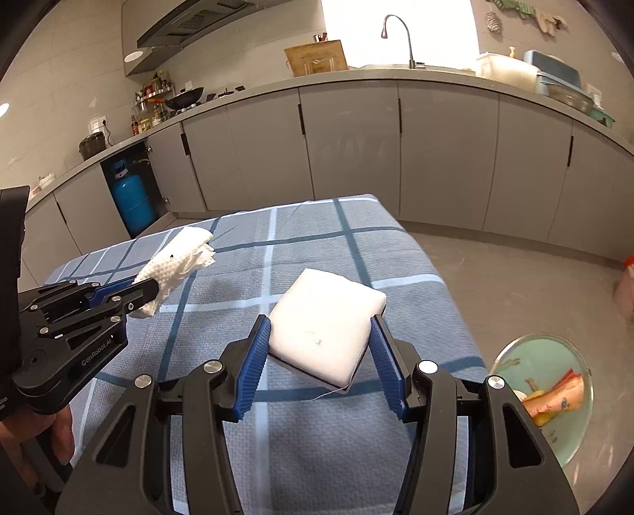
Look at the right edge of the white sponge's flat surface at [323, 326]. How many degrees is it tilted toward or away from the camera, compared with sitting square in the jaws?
8 deg toward.
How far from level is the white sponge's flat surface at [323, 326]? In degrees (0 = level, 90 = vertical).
8 deg.
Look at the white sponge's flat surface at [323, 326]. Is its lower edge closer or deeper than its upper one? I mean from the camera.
Closer.
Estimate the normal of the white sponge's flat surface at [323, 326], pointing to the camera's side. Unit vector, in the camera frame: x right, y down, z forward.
x=-0.14, y=-0.68, z=-0.72
